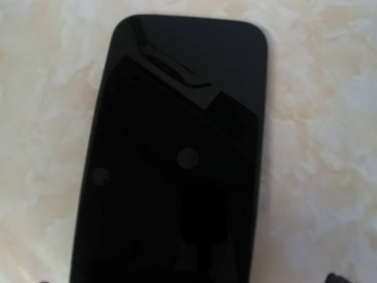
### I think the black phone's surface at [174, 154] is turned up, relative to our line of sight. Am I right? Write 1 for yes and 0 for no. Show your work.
Normal (right, down, forward): [-0.06, -0.21, -0.98]
Result: 1

